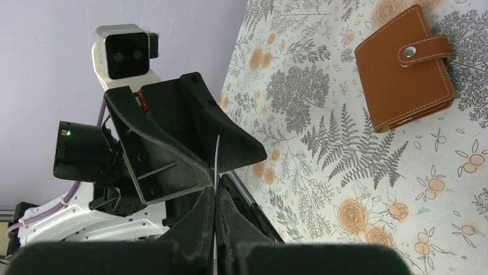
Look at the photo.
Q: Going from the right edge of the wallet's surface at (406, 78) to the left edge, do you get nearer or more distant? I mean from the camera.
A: more distant
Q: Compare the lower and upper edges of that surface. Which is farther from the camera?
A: upper
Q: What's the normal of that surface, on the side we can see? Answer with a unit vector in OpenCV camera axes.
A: (-0.84, -0.12, -0.53)
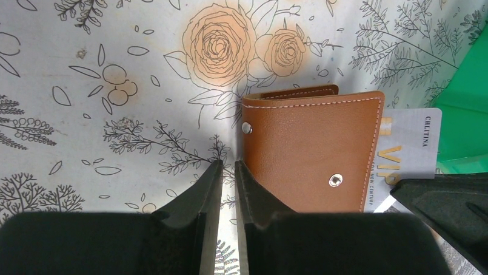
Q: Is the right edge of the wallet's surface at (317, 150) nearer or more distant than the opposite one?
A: more distant
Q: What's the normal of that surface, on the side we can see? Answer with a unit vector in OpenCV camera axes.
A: (0.20, 0.37, -0.90)
